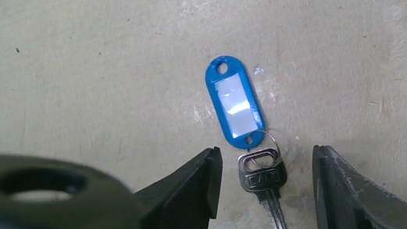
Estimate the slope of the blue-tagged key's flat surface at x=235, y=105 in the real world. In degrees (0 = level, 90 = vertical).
2°
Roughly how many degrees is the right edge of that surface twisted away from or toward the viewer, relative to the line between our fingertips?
14° toward the viewer
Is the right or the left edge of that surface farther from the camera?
the left edge
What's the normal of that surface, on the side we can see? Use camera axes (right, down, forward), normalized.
[-0.46, 0.02, -0.89]
